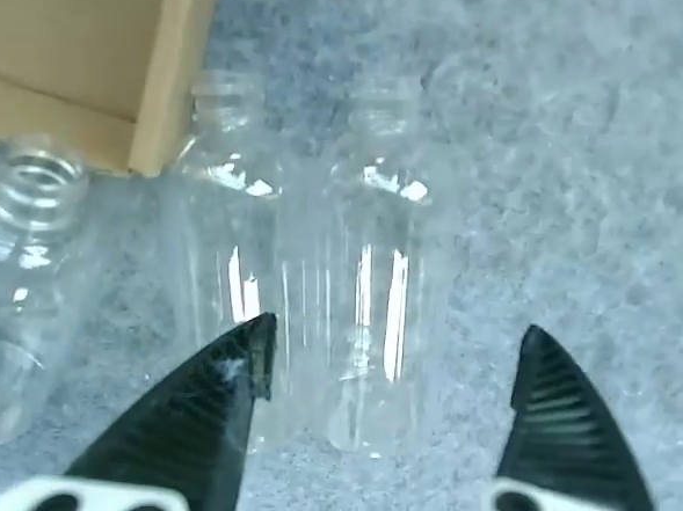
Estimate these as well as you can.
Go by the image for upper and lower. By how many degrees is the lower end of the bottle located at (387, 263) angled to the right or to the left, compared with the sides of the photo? To the left by 2 deg
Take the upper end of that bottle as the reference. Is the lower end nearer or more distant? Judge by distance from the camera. More distant
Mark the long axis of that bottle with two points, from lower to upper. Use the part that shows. (381, 458) and (394, 77)
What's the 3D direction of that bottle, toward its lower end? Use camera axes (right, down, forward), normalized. x=0.00, y=0.91, z=0.41
